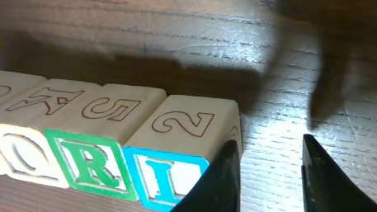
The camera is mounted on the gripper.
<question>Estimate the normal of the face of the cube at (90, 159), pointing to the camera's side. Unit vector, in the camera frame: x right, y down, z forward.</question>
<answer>x=-0.42, y=0.53, z=-0.73</answer>
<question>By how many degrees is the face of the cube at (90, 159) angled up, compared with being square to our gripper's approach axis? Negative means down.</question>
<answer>0</answer>
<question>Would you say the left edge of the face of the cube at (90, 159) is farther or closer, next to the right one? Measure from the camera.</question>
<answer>farther</answer>
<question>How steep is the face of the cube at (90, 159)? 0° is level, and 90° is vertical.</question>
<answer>2°</answer>
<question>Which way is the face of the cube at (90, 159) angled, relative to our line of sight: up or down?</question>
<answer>down</answer>
